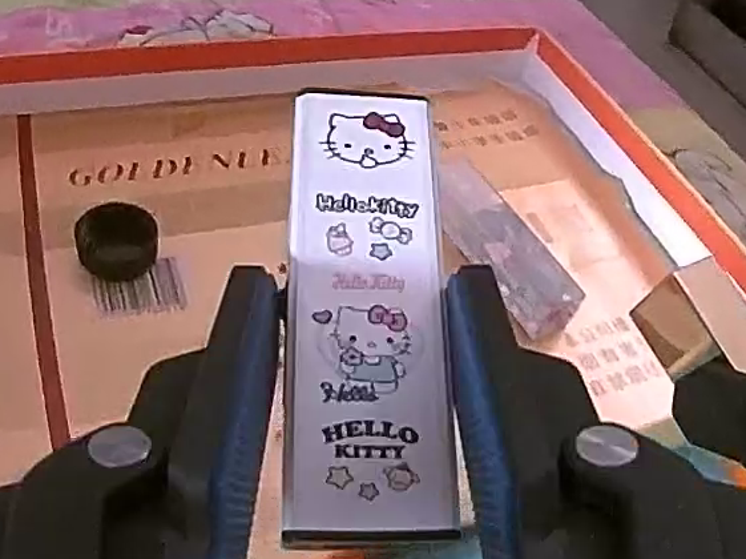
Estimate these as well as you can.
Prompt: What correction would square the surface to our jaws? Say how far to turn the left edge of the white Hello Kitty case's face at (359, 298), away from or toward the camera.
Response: turn it 8° away from the camera

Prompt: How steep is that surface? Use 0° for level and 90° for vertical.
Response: 18°

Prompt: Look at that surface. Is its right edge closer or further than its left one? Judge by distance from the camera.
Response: further

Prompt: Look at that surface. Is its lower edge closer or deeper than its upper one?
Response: closer

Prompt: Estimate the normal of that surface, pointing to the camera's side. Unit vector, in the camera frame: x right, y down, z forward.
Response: (0.16, -0.41, -0.90)

